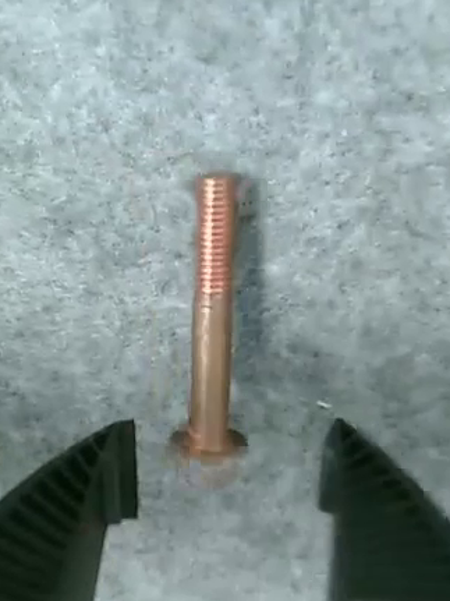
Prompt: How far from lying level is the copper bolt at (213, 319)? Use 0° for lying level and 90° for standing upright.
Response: 5°

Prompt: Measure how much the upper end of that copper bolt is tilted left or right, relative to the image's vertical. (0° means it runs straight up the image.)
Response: 2° right

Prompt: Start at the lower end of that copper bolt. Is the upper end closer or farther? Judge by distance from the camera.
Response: closer

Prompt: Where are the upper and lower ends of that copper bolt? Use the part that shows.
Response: (218, 174) and (207, 462)

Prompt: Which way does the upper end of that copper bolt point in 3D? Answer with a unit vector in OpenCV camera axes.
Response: [0.04, -0.94, -0.34]

